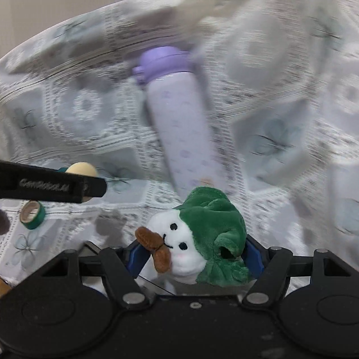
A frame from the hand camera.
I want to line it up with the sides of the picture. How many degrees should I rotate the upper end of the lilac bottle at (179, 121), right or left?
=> Turn it 17 degrees right
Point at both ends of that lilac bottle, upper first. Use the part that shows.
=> (157, 47) and (202, 197)
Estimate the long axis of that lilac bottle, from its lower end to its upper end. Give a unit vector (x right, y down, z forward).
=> [-0.30, -0.94, -0.16]
